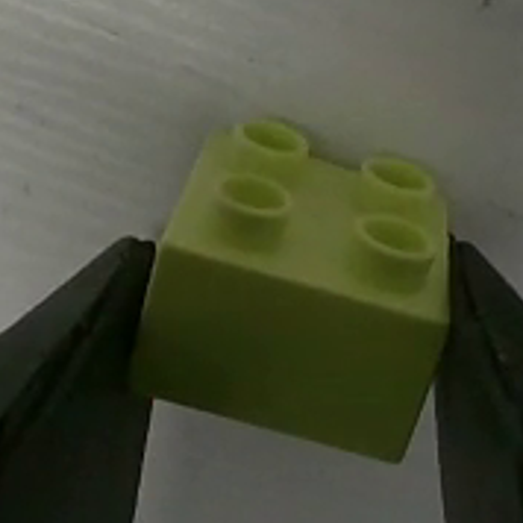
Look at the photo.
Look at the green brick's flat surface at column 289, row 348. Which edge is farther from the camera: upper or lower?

the lower edge

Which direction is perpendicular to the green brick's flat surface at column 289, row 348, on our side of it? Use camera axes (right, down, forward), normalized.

x=-0.10, y=0.47, z=-0.87

